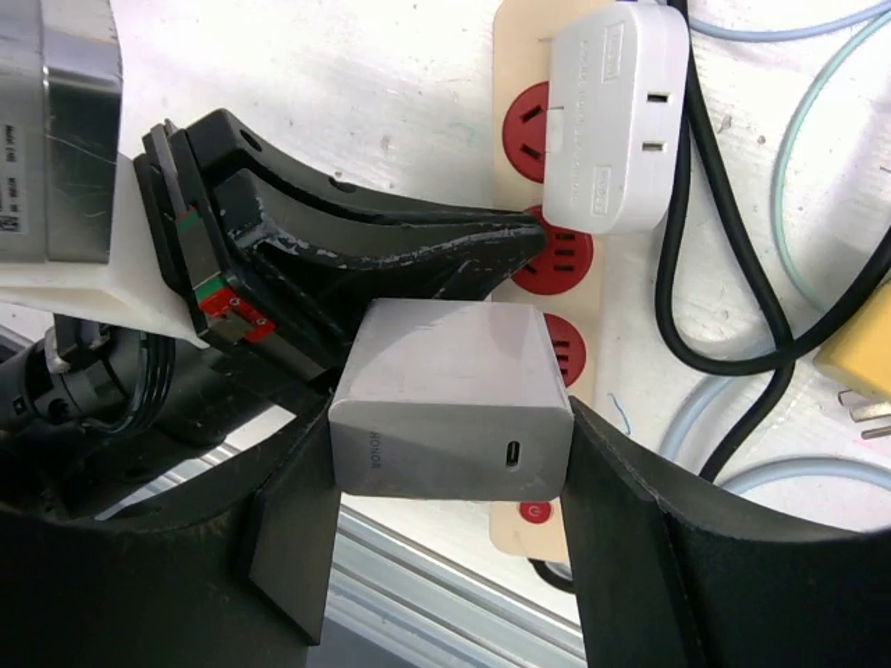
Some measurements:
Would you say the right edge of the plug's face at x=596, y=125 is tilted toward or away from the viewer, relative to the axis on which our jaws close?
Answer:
toward
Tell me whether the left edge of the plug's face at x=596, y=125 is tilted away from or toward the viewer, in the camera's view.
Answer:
away
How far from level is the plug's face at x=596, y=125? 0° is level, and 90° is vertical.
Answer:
54 deg
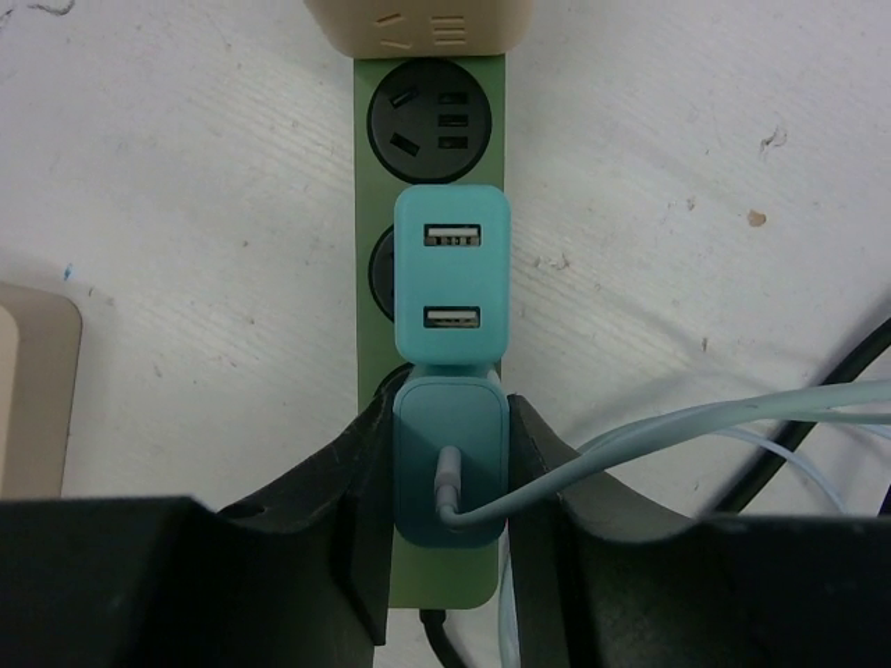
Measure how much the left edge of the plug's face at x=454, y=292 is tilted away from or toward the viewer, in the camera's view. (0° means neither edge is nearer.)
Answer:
0 deg
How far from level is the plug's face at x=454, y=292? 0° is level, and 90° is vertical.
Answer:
2 deg
